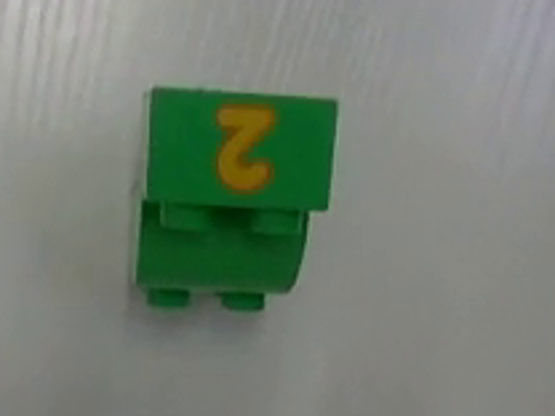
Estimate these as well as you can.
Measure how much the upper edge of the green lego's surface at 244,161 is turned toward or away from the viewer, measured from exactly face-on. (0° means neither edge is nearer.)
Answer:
4 deg toward the viewer
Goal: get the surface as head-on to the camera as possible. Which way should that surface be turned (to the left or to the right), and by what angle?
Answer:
turn it 6 deg to the left
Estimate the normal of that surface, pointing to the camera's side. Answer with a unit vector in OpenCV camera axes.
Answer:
(0.14, 0.12, -0.98)
